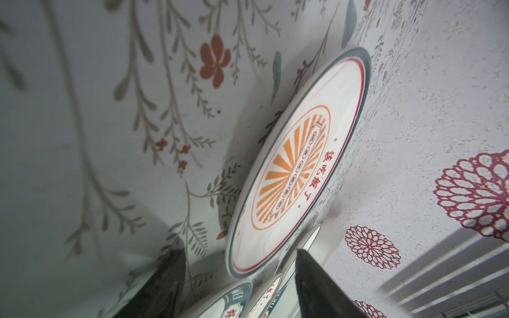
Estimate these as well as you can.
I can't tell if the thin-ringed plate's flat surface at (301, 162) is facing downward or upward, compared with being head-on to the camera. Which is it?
Down.
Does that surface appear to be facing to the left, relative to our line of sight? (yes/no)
No.
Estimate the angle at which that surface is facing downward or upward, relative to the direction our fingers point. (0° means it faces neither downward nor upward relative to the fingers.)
12 degrees down.
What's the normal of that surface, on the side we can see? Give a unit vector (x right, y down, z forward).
[0.72, 0.45, -0.52]
